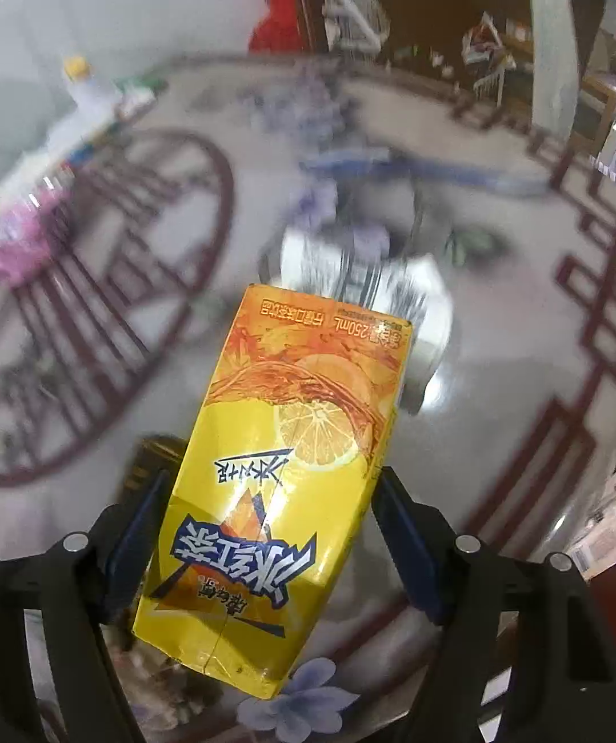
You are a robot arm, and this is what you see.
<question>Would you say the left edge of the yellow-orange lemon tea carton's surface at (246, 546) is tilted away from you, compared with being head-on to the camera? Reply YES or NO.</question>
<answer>YES</answer>
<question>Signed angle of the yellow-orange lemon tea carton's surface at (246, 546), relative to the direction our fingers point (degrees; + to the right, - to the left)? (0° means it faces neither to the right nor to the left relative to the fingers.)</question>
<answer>-14</answer>
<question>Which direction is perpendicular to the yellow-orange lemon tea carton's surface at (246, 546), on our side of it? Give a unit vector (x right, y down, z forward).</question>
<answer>(-0.09, -0.36, -0.93)</answer>
